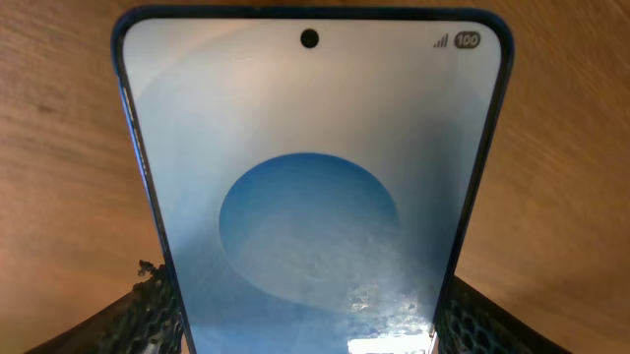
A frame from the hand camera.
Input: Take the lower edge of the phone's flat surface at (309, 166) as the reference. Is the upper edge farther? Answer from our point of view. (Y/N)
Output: N
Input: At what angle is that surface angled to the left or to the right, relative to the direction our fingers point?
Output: 0°
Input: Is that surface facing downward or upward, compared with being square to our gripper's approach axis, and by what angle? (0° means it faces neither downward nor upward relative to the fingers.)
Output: 1° down
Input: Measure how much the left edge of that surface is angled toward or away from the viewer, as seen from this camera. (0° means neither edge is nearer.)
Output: 1° away
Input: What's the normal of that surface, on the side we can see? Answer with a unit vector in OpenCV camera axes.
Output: x=-0.01, y=0.45, z=-0.89
